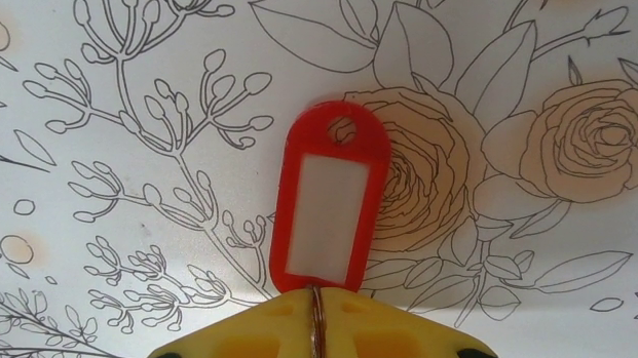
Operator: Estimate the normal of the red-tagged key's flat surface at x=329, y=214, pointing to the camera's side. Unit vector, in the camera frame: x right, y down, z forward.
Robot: [-0.09, 0.36, -0.93]
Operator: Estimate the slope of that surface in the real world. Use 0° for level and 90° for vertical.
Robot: 1 degree.
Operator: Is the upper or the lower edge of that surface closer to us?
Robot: Upper.
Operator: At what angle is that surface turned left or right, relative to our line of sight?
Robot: Left by 4 degrees.
